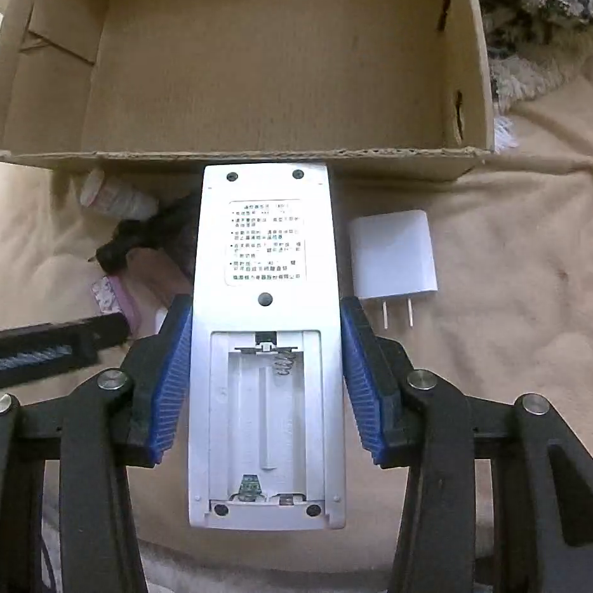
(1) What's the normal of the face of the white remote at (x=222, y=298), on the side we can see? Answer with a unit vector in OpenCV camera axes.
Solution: x=-0.01, y=-0.28, z=-0.96
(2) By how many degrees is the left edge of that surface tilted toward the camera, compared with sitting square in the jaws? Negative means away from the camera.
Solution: -4
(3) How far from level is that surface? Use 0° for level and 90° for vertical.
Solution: 15 degrees.
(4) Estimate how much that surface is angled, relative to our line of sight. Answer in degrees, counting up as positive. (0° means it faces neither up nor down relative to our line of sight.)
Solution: 16
